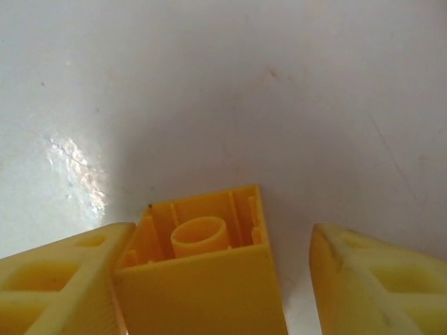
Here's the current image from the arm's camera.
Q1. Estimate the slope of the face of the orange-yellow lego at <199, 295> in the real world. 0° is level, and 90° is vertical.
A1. 4 degrees

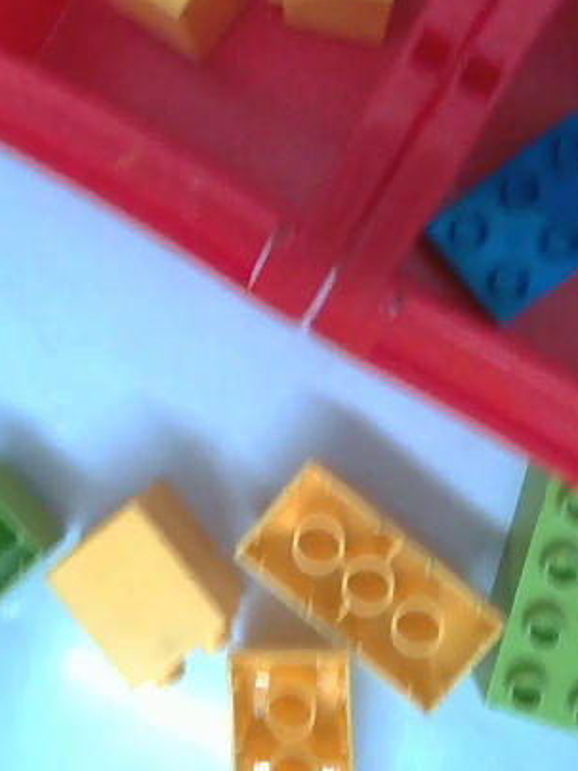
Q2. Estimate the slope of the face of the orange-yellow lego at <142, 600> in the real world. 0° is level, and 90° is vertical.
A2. 1 degree

